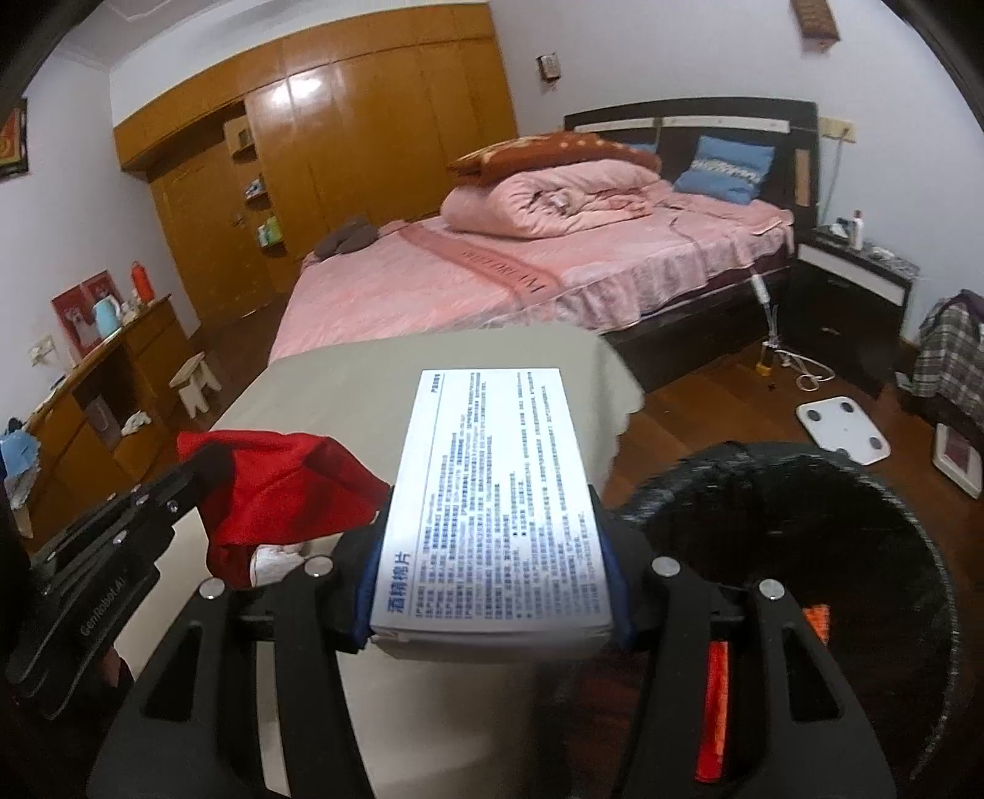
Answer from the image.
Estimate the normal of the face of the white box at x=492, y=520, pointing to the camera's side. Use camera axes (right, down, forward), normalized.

x=0.00, y=-0.78, z=-0.63

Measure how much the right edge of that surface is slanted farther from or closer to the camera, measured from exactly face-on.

0 degrees

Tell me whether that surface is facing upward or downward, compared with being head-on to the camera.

Upward

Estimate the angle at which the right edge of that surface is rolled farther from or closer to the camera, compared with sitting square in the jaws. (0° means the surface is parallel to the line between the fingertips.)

0 degrees

